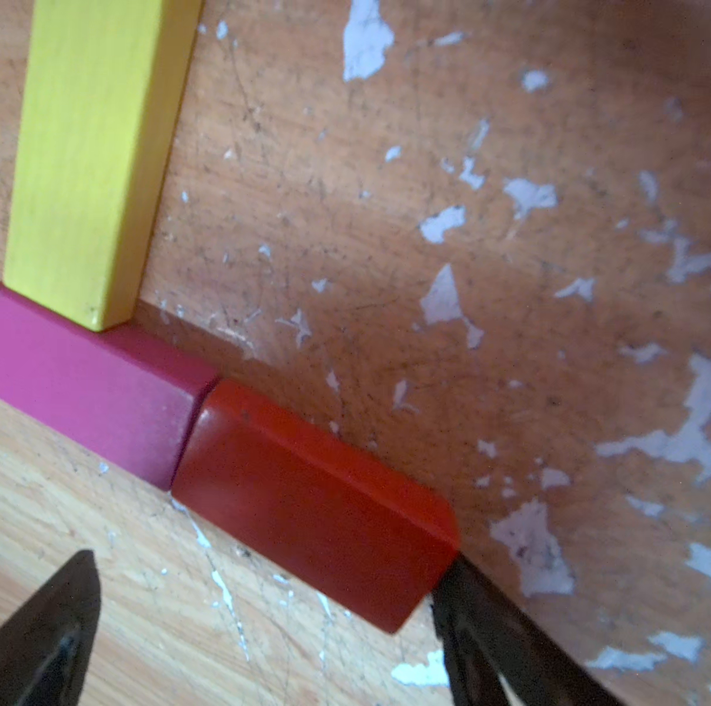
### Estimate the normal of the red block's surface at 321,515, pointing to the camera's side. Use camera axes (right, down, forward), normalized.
x=-0.05, y=0.25, z=-0.97

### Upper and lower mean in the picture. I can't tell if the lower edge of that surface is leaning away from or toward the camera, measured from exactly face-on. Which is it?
away from the camera

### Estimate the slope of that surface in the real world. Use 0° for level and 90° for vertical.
1°

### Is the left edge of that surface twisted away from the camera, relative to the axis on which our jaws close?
yep

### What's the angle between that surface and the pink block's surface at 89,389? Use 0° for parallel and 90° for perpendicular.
0°

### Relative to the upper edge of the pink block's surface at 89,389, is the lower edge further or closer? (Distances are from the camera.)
further

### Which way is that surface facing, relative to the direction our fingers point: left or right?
left

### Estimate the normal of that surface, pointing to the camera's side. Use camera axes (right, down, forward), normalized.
x=-0.06, y=0.25, z=-0.97

